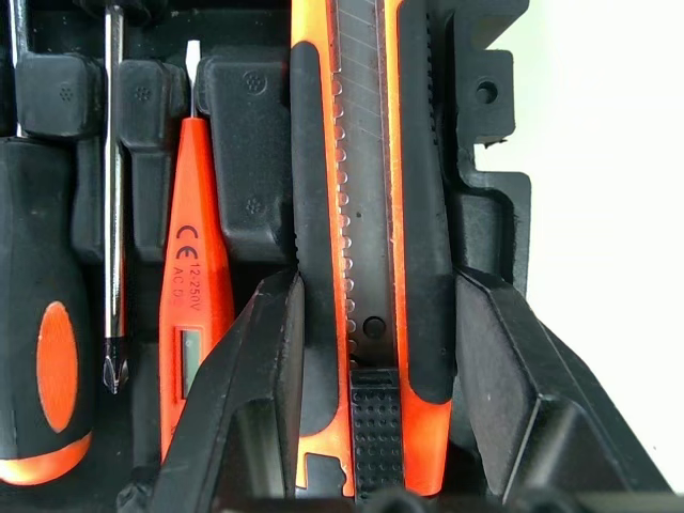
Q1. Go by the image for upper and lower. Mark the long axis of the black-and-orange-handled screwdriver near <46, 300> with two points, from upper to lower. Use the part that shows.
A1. <35, 128> and <58, 477>

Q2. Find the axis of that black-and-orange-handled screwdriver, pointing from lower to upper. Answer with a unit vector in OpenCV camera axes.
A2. x=-0.08, y=-1.00, z=0.02

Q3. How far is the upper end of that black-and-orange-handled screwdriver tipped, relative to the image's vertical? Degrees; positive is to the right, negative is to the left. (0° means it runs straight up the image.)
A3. -4

